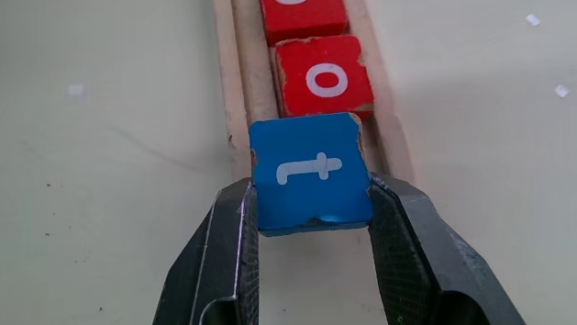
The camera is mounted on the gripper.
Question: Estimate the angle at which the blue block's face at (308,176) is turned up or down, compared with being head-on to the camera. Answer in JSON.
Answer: {"direction": "up", "degrees": 25}

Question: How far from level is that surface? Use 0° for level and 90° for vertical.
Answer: 8 degrees.

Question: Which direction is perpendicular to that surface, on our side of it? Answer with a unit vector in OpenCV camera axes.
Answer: [-0.08, -0.46, -0.89]

